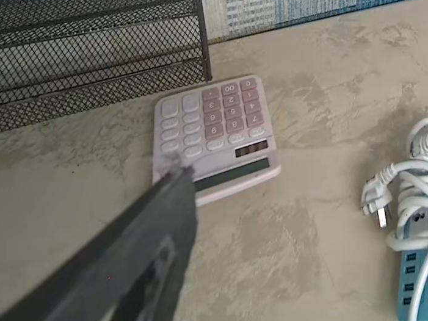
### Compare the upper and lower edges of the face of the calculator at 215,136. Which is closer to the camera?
lower

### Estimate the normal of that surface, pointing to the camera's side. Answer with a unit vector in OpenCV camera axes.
(-0.19, -0.59, -0.78)

